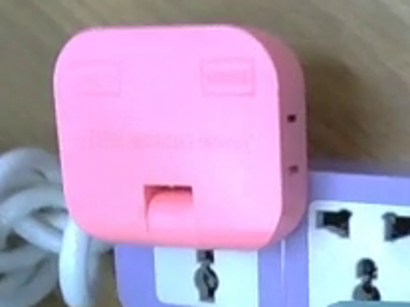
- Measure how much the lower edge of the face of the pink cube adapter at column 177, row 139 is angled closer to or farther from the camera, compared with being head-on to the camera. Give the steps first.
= Normal (right, down, forward): [-0.51, 0.09, -0.85]
Result: 5° farther from the camera
